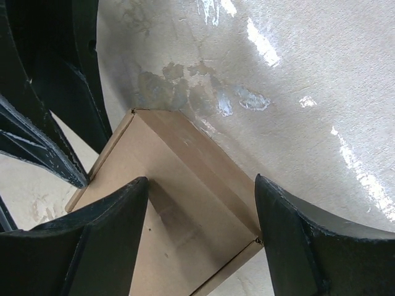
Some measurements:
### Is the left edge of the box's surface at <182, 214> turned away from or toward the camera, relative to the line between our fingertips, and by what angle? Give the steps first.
Normal (right, down, forward): (-0.41, 0.08, -0.91)
Line between the fingertips: (1.00, 0.00, -0.02)
Result: 23 deg away.

